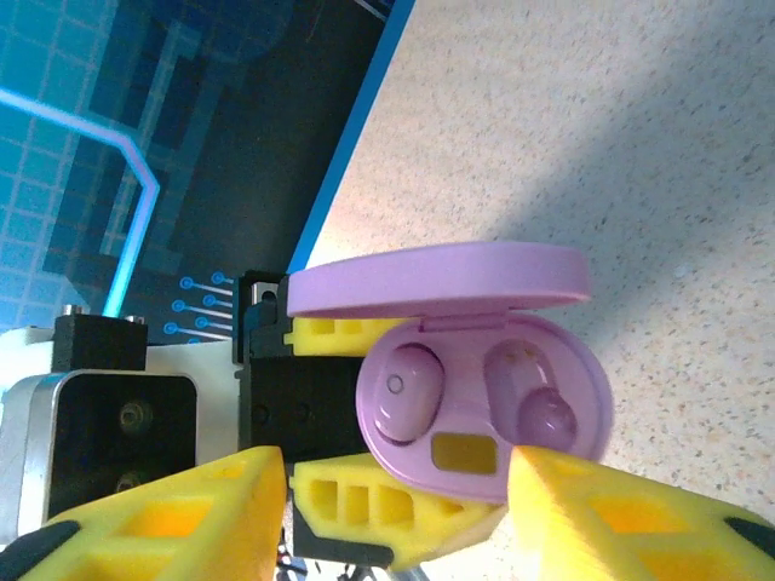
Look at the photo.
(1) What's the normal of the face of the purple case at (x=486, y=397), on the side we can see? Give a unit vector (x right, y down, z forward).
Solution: (-0.53, -0.11, -0.84)
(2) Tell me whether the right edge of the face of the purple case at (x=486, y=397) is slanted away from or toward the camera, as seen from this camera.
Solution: toward the camera
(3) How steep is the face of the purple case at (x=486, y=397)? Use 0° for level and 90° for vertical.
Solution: 22 degrees
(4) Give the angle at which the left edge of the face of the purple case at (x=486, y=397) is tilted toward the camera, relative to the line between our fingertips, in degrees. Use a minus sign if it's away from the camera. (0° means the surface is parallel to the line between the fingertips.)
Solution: -31
